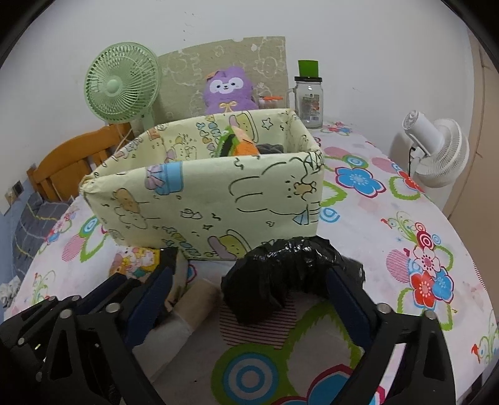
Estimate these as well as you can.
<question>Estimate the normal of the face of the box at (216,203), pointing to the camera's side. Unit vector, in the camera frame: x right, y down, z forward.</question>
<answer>(-0.04, 0.63, -0.77)</answer>
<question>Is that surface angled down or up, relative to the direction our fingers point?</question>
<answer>down</answer>
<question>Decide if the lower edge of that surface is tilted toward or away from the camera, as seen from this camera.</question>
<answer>away from the camera</answer>
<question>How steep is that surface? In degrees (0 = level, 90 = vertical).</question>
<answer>88°</answer>
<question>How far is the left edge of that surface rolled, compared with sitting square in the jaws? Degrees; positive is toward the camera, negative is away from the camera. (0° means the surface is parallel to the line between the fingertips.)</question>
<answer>-3</answer>
